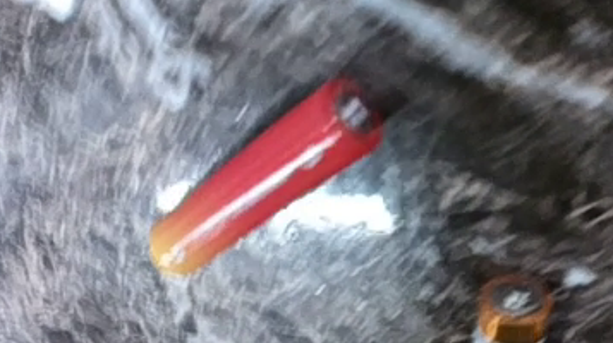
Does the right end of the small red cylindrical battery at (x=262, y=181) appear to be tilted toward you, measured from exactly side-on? yes
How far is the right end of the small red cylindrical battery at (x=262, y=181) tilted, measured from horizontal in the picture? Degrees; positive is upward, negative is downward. 37
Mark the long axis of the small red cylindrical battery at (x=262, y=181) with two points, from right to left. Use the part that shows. (x=370, y=101) and (x=155, y=264)
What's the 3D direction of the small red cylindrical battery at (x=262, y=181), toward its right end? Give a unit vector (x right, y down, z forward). (0.67, -0.47, -0.58)
